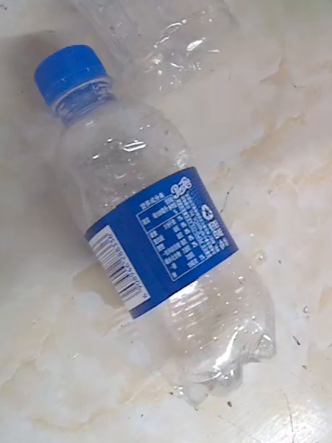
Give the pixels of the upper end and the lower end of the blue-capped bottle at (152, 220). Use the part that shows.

(53, 53) and (245, 377)

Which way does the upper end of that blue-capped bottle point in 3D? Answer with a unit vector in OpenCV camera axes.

(-0.52, -0.82, 0.23)

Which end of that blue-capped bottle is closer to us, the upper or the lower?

The lower end.

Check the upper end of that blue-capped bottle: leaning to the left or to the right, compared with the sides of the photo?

To the left.

